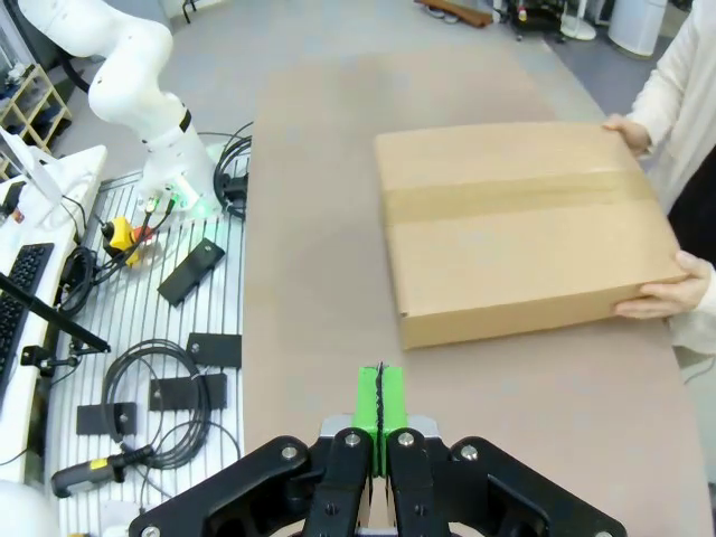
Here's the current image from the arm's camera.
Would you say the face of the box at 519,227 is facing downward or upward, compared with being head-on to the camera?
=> up
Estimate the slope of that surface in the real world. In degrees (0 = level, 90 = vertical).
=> 2 deg
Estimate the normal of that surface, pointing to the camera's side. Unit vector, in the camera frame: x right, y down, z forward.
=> x=-0.14, y=-0.48, z=-0.87
